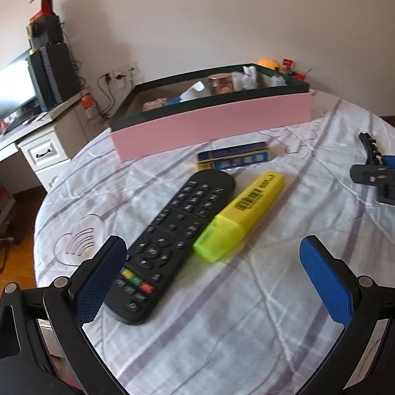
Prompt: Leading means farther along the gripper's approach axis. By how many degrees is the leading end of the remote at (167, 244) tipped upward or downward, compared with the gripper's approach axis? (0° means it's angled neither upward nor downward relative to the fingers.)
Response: 28° up

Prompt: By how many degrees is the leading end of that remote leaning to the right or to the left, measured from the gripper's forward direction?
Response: 27° right

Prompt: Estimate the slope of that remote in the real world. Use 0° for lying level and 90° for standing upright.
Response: 2°

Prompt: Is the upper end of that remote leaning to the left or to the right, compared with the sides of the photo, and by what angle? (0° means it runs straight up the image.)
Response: 33° right

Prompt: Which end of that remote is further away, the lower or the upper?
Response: Upper

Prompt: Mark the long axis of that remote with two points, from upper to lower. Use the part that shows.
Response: (217, 166) and (118, 319)

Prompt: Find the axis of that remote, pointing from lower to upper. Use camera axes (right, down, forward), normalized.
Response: (0.45, -0.69, 0.57)

